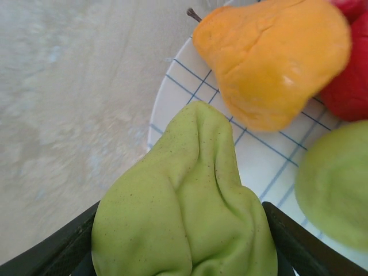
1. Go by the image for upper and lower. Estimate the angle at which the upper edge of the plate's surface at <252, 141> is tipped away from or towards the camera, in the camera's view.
0 degrees
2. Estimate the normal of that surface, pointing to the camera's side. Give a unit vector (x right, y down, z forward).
(-0.11, -0.02, -0.99)
